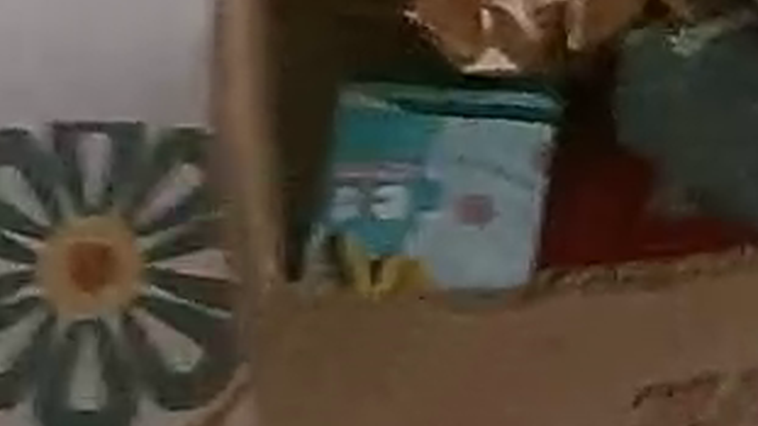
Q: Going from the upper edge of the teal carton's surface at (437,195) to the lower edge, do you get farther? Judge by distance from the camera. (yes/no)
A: No.
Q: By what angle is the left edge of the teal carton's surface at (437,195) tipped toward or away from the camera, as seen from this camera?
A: Away by 7°.
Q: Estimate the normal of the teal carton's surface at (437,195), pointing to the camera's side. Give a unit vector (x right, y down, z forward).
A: (-0.15, -0.29, -0.94)
